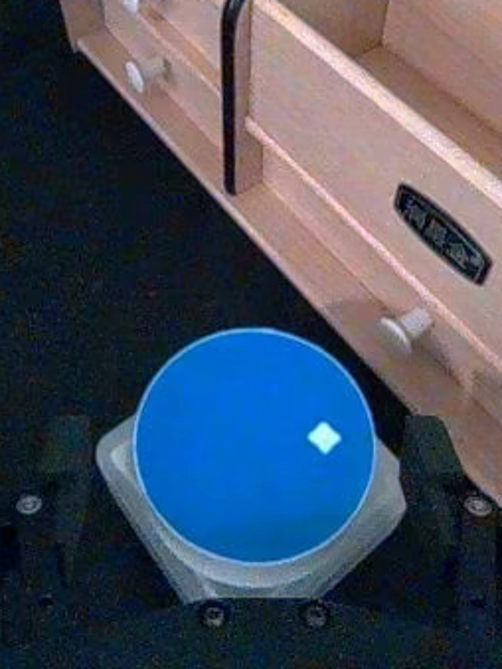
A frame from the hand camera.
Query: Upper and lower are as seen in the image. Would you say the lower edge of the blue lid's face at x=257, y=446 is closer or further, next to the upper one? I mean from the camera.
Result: Closer
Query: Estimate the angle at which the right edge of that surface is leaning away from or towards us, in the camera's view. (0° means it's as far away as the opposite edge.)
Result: 0 deg
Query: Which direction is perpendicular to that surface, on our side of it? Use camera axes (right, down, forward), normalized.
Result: (-0.01, -0.48, -0.88)
